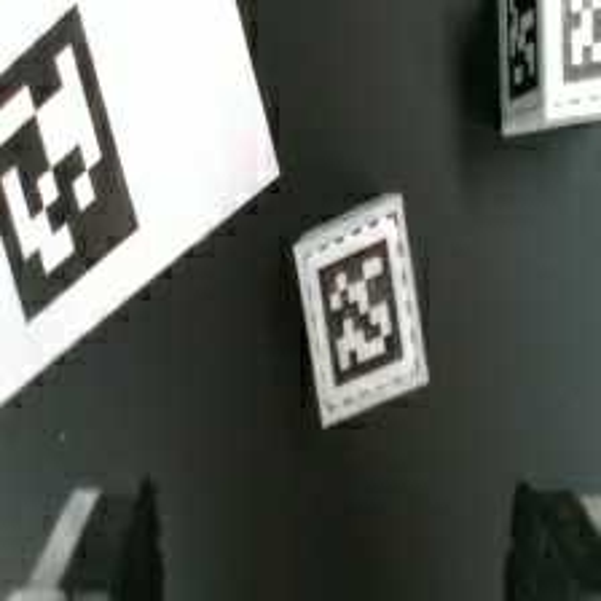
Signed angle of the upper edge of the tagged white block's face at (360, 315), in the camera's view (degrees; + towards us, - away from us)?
8

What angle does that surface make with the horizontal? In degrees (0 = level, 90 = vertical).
1 degree.

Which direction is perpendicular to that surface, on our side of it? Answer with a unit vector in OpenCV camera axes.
x=-0.08, y=0.12, z=-0.99

